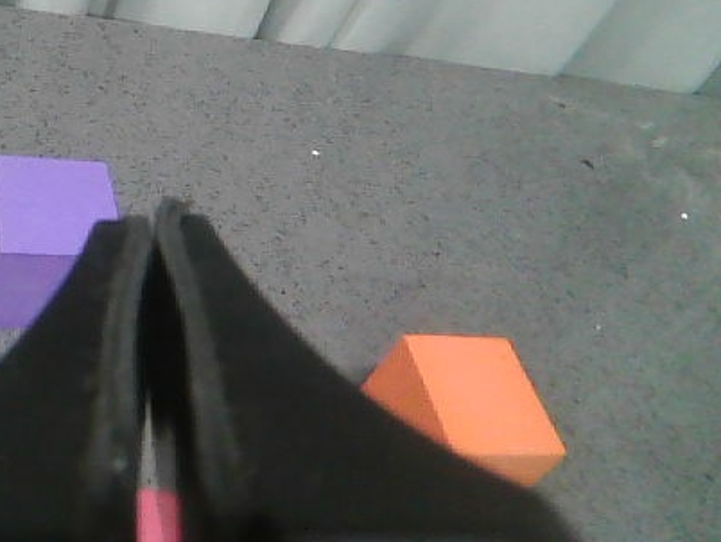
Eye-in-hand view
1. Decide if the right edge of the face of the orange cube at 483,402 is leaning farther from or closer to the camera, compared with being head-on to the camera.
farther from the camera
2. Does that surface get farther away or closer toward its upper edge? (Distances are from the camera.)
farther away
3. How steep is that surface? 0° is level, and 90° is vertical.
0°
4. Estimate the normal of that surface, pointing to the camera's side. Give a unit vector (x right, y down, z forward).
[0.43, -0.61, -0.66]
